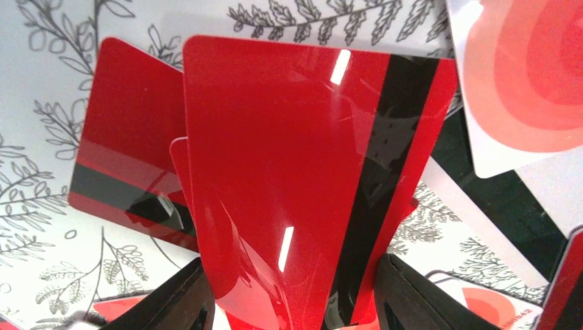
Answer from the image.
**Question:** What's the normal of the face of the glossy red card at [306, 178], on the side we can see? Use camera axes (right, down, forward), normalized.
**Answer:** x=-0.01, y=0.54, z=-0.84

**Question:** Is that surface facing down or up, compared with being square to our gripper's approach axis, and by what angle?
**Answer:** 8 degrees down

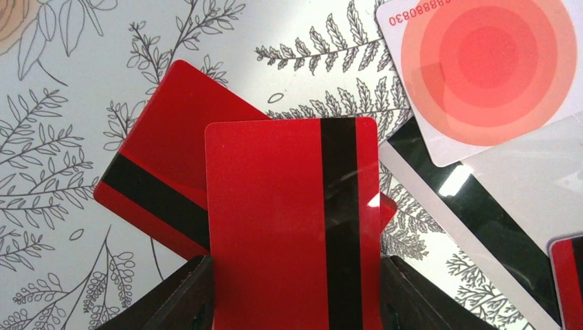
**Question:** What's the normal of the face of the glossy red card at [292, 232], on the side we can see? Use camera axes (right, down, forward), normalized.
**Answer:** x=-0.01, y=0.05, z=-1.00

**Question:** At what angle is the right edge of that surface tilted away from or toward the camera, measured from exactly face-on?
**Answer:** 1 degree toward

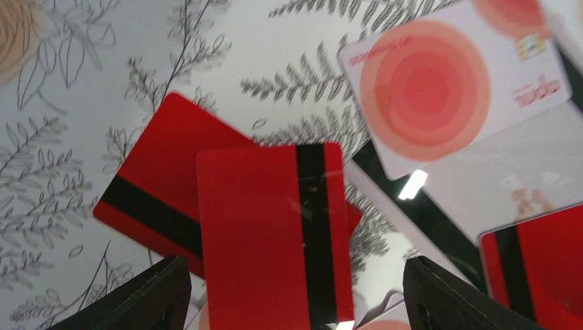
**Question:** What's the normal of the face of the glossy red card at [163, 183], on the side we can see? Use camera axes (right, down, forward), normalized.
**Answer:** x=0.11, y=0.04, z=-0.99

